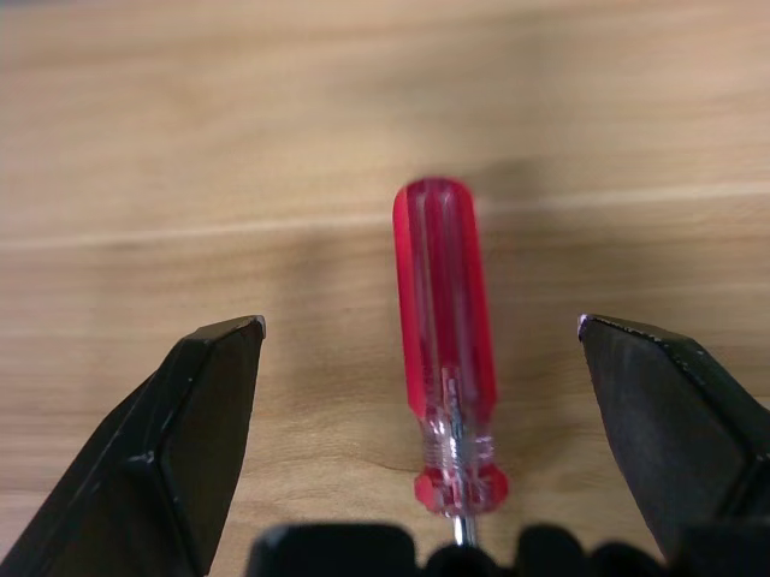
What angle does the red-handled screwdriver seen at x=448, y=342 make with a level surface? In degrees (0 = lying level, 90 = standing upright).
1 deg
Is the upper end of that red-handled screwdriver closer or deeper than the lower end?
deeper
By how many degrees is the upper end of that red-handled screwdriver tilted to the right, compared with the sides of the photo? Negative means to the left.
-5
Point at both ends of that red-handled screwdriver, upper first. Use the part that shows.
x=434, y=177 and x=462, y=520
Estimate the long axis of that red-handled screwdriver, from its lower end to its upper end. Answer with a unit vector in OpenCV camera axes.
[-0.05, -0.97, 0.25]
